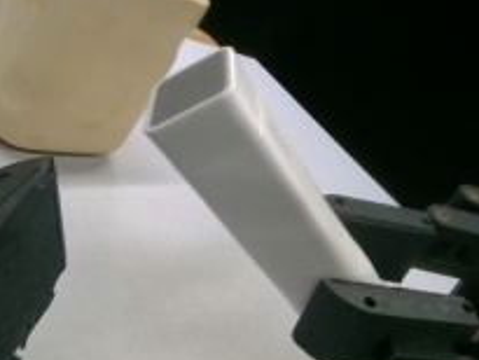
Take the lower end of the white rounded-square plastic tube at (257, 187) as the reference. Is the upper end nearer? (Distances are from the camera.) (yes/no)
Yes.
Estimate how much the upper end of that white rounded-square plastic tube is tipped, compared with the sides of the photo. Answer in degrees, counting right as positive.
-37
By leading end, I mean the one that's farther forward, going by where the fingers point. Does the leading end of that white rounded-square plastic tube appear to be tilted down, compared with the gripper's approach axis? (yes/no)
Yes.
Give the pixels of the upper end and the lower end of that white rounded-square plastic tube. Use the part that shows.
(171, 76) and (346, 305)
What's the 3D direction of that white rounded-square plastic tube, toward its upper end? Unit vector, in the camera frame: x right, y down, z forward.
[-0.51, -0.64, -0.57]
